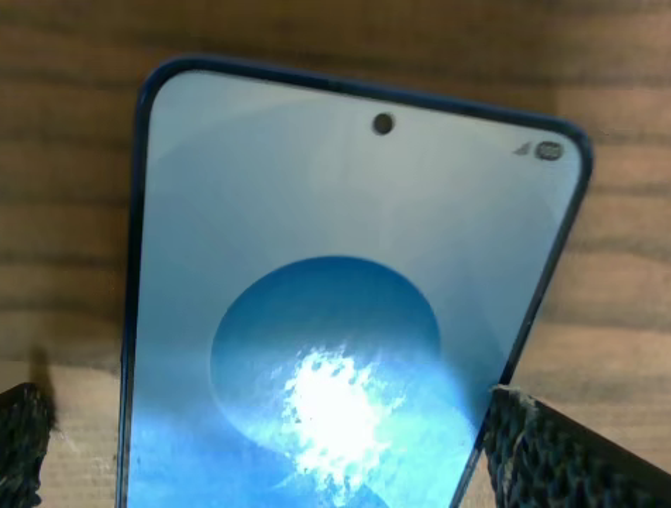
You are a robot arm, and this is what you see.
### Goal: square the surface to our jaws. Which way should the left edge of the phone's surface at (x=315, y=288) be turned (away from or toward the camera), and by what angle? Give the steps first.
Normal (right, down, forward): (0.18, 0.32, -0.93)
Line between the fingertips: (0.99, 0.01, 0.13)
Result: Turn it 3 degrees away from the camera.

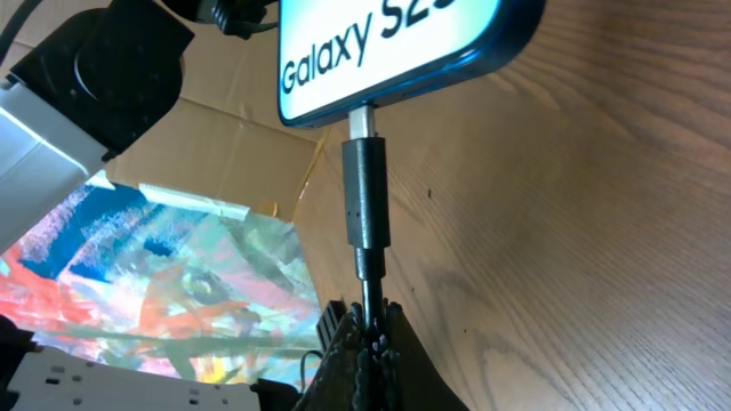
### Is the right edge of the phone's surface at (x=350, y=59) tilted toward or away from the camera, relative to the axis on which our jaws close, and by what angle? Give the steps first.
Normal (right, down, forward): (-0.79, 0.02, -0.61)
Line between the fingertips: (1.00, 0.01, 0.00)
Result: 52 degrees toward.

